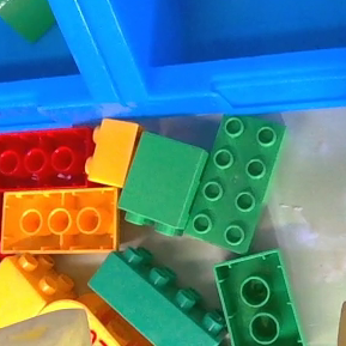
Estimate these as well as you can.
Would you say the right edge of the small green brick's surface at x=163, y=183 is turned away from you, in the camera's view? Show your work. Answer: Normal (right, down, forward): [-0.29, -0.14, -0.95]
Result: No.
